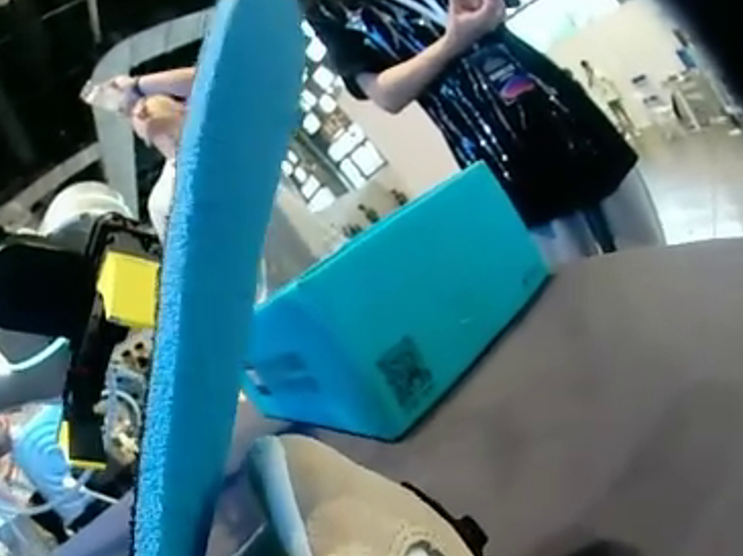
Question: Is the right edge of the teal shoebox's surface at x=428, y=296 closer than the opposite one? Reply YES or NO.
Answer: NO

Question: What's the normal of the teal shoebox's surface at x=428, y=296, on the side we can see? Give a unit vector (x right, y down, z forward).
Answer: x=0.53, y=-0.25, z=-0.81

